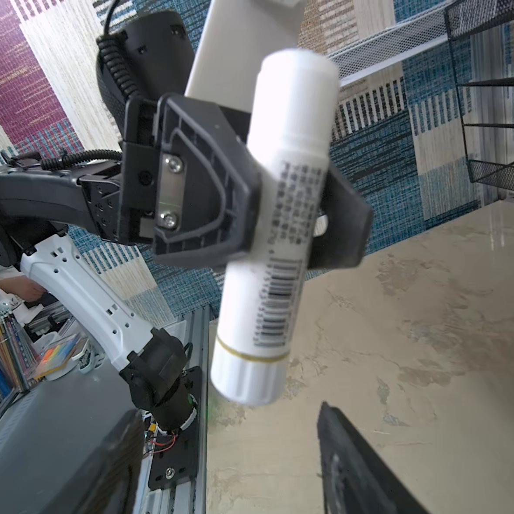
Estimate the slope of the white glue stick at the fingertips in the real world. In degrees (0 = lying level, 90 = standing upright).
55 degrees

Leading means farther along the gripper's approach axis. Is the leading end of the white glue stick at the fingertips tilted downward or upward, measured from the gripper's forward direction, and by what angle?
72 degrees upward

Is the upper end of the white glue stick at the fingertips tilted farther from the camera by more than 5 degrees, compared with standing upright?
yes

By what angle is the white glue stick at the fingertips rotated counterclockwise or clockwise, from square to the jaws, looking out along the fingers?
11 degrees clockwise

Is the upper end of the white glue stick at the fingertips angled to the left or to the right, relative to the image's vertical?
to the right

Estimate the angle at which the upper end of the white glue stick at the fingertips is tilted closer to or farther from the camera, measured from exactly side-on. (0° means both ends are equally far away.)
4 degrees closer to the camera

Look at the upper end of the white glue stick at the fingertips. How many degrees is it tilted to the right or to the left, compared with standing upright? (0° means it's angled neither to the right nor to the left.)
33 degrees to the right

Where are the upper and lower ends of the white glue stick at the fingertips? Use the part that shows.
<313, 50> and <244, 403>

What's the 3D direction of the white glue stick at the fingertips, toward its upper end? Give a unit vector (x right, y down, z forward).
x=0.19, y=-0.97, z=-0.13

